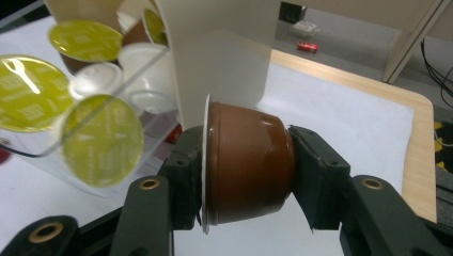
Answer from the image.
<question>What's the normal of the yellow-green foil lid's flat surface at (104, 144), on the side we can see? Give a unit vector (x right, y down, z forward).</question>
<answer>[0.89, 0.04, -0.46]</answer>
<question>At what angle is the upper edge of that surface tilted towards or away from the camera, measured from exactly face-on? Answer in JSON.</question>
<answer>{"direction": "towards", "degrees": 6}</answer>
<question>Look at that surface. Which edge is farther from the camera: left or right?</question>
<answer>Right</answer>
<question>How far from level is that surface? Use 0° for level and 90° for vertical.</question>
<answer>69 degrees</answer>
